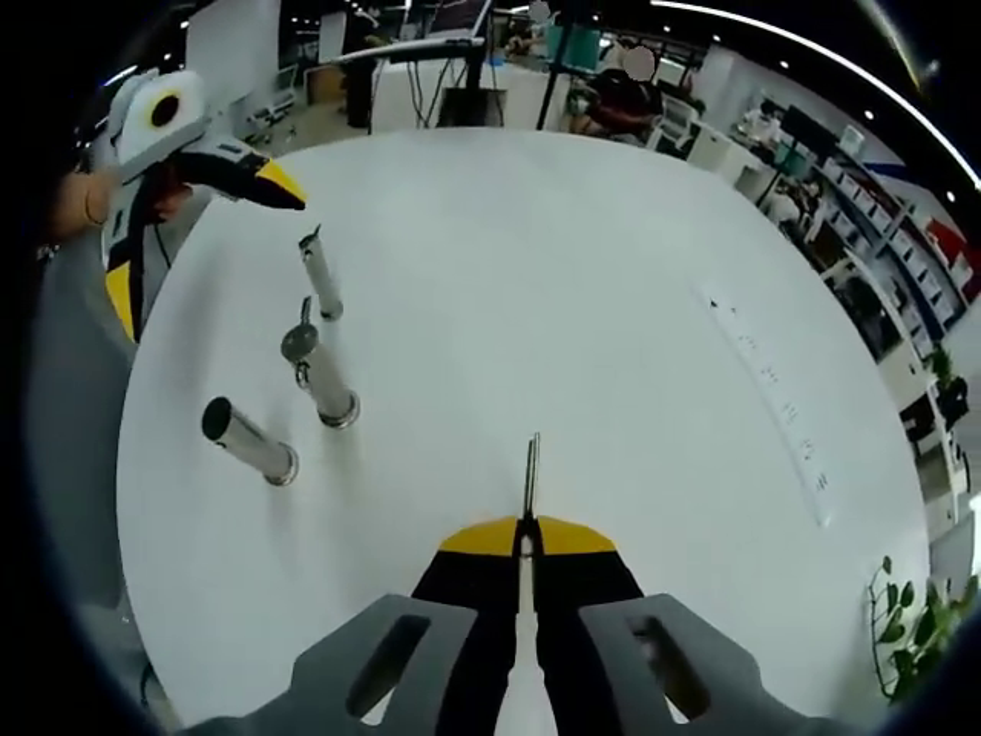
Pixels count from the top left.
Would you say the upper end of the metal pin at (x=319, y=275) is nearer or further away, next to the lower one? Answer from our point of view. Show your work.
Ends: upper (x=305, y=231); lower (x=336, y=319)
Axis, lower to upper (right, down, forward): x=0.09, y=-0.52, z=-0.85
Result: Nearer
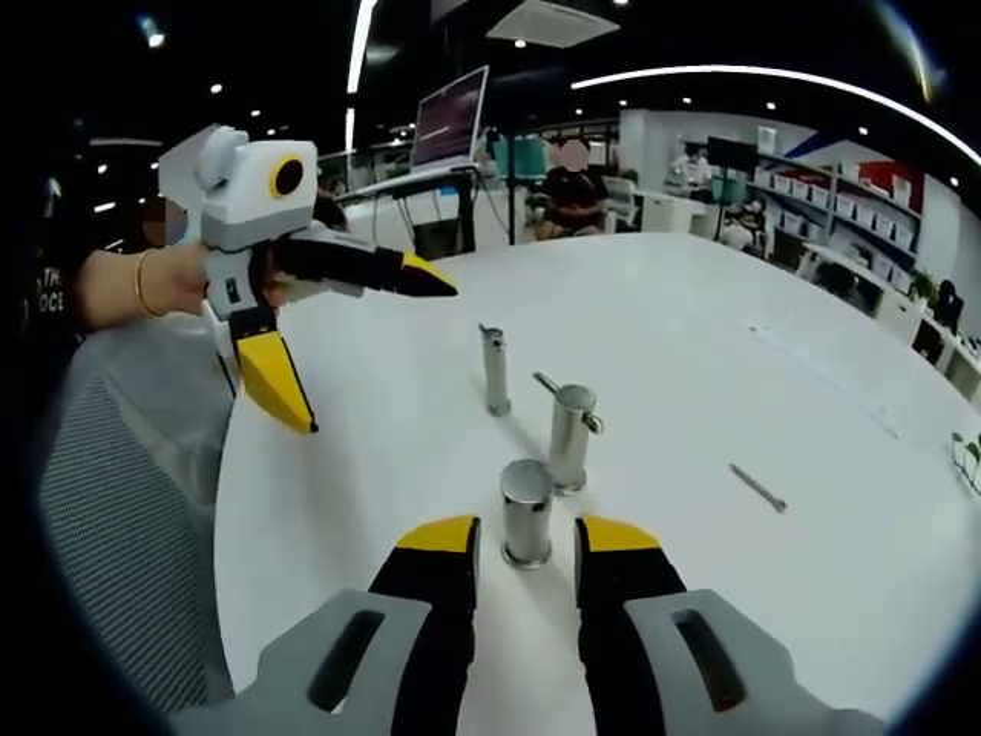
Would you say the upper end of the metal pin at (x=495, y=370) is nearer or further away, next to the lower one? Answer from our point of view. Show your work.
Ends: upper (x=492, y=324); lower (x=498, y=416)
Axis, lower to upper (right, down, forward): x=-0.06, y=-0.82, z=-0.57
Result: Nearer
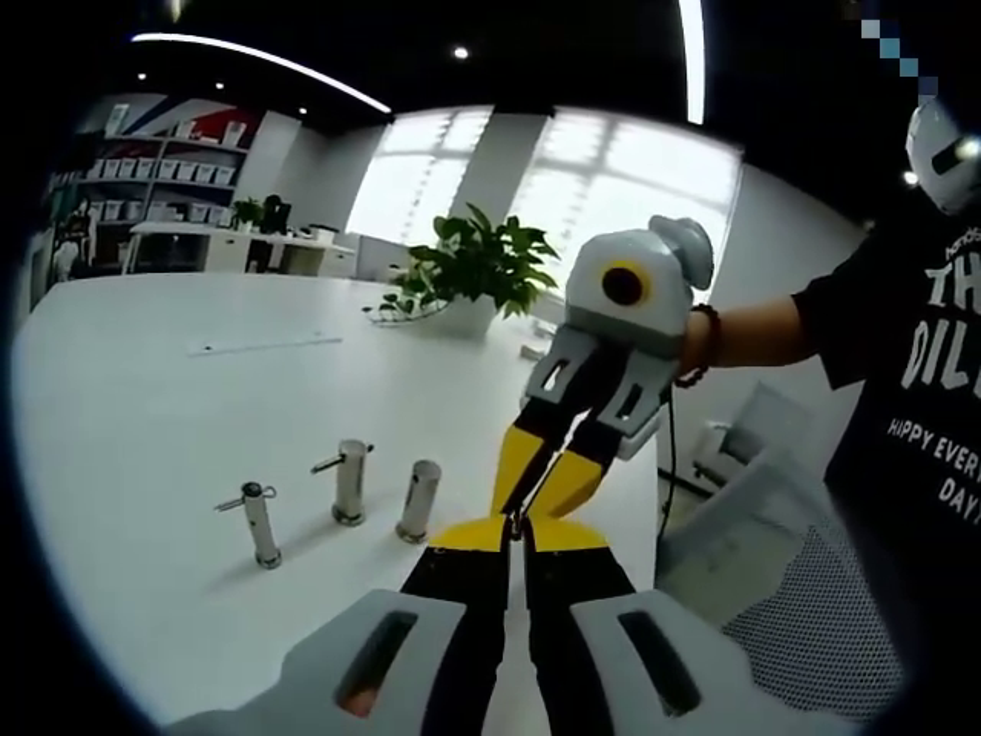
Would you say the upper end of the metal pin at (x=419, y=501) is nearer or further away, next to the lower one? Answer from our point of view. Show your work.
Ends: upper (x=430, y=460); lower (x=408, y=541)
Axis, lower to upper (right, down, forward): x=0.33, y=-0.91, z=-0.26
Result: Nearer
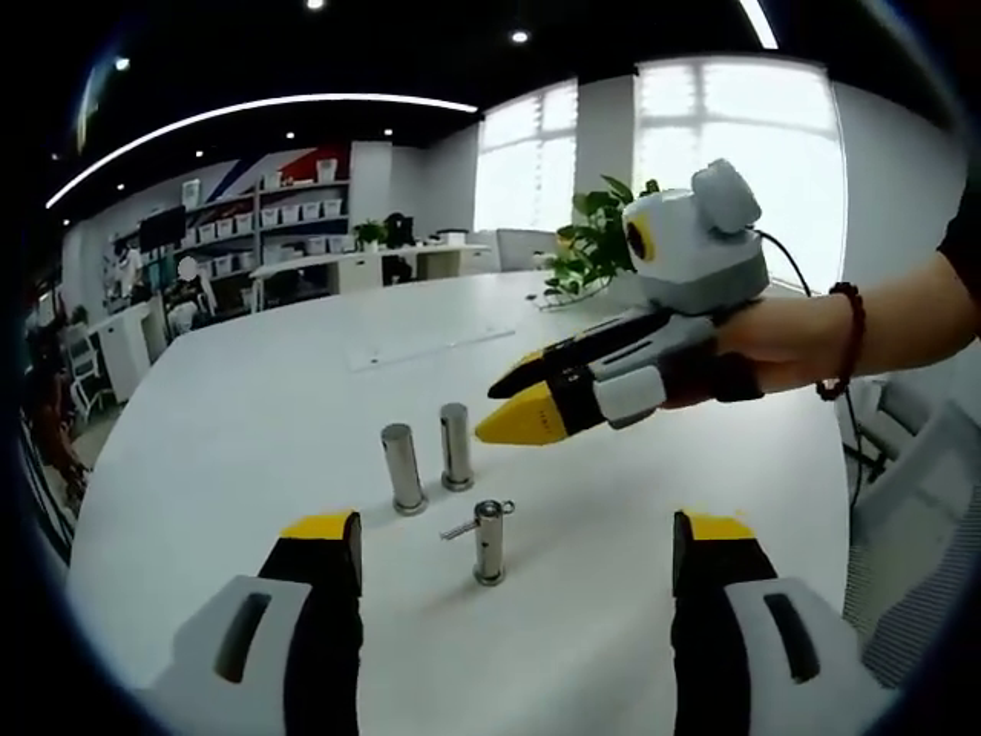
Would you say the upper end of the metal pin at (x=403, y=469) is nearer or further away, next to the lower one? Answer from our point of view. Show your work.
Ends: upper (x=394, y=423); lower (x=413, y=514)
Axis, lower to upper (right, down, forward): x=0.01, y=-0.92, z=-0.39
Result: Nearer
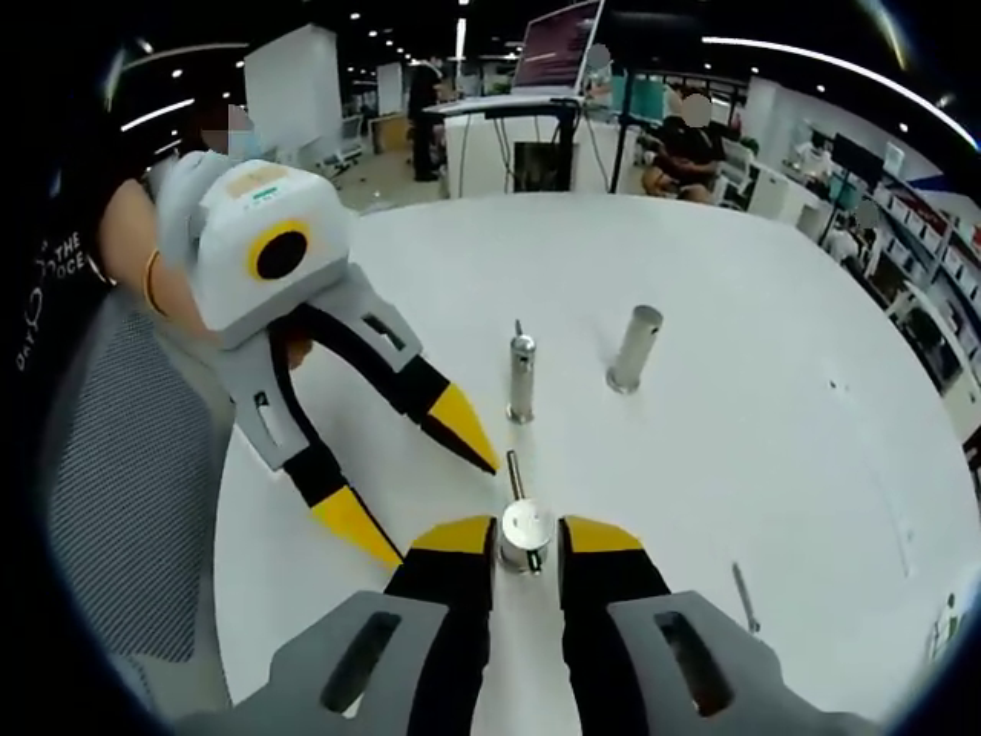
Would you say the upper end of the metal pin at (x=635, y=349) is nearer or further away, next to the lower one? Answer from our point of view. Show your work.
Ends: upper (x=651, y=307); lower (x=617, y=390)
Axis, lower to upper (right, down, forward): x=-0.02, y=-0.66, z=-0.75
Result: Nearer
